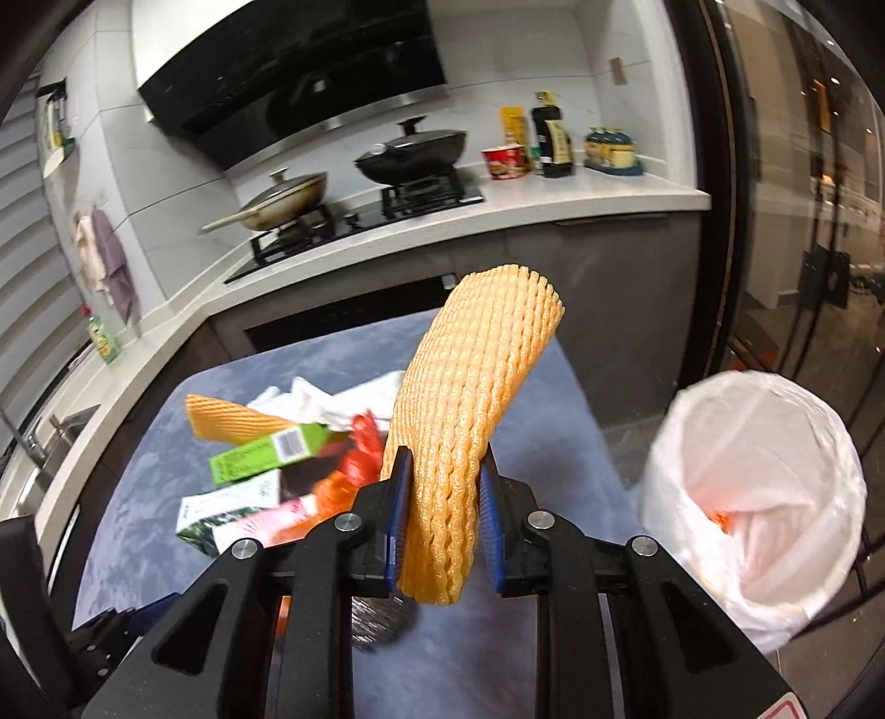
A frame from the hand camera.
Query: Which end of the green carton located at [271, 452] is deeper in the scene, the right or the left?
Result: left
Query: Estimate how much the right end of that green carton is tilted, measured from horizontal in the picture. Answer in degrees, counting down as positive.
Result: -20
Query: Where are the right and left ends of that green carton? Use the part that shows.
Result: [333, 430] and [211, 474]
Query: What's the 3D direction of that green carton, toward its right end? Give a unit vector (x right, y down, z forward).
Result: (0.90, -0.37, -0.22)
